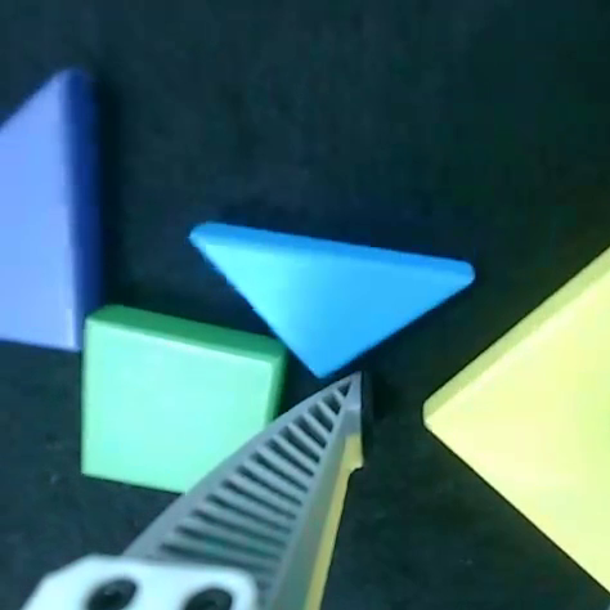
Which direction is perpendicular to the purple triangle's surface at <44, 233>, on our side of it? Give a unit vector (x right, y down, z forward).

[-0.20, 0.36, -0.91]

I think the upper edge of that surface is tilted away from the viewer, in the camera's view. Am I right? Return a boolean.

False

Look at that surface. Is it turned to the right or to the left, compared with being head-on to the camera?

Left

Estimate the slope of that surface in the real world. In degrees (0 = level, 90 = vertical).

2 deg

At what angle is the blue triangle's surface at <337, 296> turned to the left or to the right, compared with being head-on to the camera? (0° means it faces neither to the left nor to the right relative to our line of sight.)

8 deg left

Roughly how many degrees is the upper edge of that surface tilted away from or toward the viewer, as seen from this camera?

23 deg toward

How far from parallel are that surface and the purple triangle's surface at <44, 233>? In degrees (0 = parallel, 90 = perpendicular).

2 deg

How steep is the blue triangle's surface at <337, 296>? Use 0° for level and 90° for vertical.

1 deg

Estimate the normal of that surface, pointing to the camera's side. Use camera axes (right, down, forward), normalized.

[-0.18, 0.39, -0.90]

